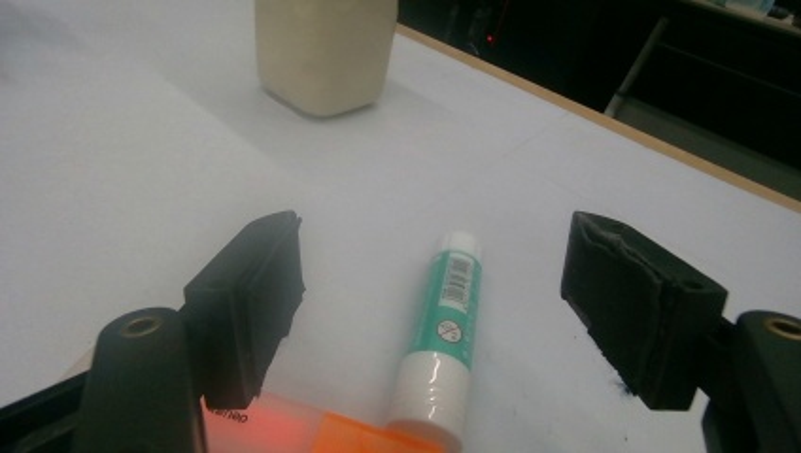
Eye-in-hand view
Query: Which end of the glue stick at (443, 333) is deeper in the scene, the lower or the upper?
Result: upper
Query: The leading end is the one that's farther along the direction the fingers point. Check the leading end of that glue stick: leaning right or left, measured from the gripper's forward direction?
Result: right
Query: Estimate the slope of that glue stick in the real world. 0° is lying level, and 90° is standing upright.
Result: 0°
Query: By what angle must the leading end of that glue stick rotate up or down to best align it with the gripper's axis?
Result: turn it 21° down
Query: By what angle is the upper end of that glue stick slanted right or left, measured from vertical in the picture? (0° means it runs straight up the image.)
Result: 11° right
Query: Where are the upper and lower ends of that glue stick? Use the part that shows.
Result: (462, 232) and (422, 445)
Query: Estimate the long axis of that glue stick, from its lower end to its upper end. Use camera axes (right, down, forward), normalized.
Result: x=0.23, y=-0.60, z=0.76
